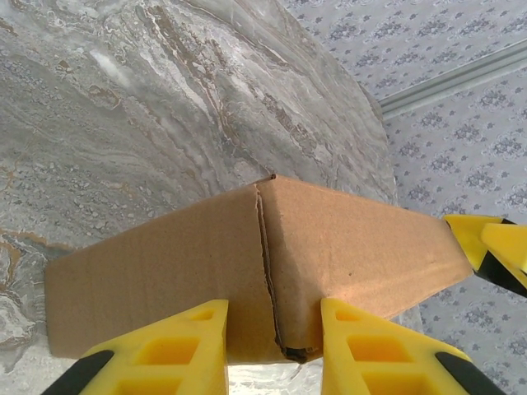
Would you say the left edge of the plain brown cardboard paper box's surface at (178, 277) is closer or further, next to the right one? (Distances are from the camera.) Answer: further
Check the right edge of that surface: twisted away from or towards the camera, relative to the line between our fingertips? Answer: towards
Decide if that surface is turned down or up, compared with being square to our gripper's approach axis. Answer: up
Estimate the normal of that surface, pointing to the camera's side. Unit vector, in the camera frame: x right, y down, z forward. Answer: (-0.60, -0.07, -0.80)
